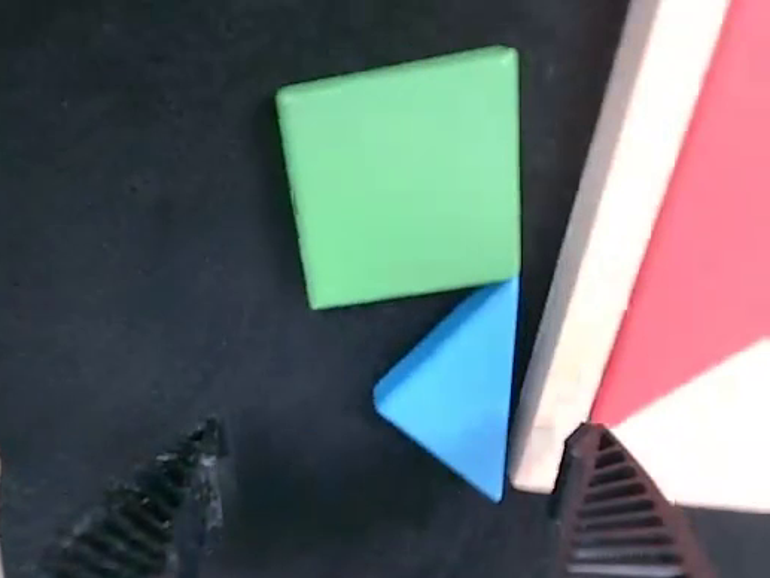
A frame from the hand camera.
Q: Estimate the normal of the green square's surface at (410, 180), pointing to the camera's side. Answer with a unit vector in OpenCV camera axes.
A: (0.12, 0.39, -0.91)
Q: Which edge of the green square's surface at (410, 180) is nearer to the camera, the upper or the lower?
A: Upper.
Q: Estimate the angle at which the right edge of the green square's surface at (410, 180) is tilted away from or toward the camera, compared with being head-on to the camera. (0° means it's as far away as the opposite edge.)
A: 9° away.
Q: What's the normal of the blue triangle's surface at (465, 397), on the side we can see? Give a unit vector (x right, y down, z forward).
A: (0.11, 0.37, -0.92)
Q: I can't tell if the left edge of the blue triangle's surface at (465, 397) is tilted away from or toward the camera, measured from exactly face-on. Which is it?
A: Toward.
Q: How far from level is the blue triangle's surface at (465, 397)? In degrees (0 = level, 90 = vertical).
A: 1°.
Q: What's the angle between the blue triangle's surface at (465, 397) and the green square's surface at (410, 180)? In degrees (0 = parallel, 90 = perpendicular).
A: 1°.
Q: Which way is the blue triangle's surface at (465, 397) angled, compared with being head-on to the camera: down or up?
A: Down.
